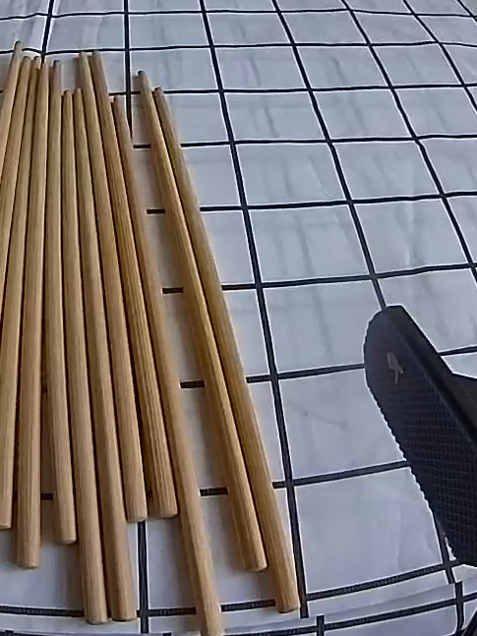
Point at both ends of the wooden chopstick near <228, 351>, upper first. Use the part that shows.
<155, 88> and <292, 610>
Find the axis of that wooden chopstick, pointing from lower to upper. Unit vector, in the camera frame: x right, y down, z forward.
(-0.25, -0.86, 0.45)
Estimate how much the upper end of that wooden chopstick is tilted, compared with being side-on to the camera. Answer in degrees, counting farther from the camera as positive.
30
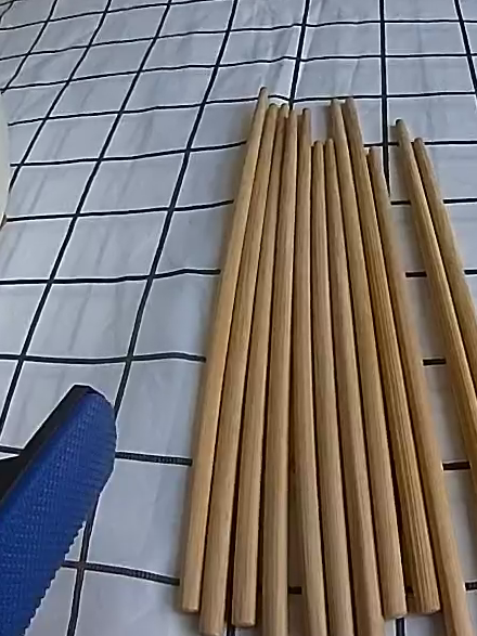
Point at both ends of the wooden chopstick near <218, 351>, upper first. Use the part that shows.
<264, 90> and <187, 611>
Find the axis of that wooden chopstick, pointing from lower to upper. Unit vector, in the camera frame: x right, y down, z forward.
(0.12, -0.81, 0.57)
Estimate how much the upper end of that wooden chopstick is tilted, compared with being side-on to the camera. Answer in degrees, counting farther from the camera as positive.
38
